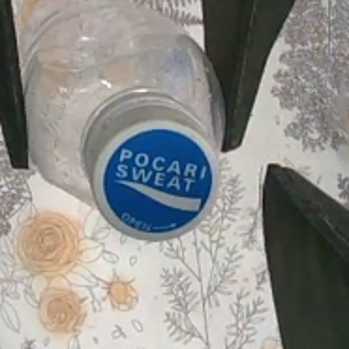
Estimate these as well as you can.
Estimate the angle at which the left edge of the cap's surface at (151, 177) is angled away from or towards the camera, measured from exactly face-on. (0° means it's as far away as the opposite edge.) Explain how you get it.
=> Normal (right, down, forward): (0.13, 0.29, -0.95)
Result: Towards the camera by 6°.
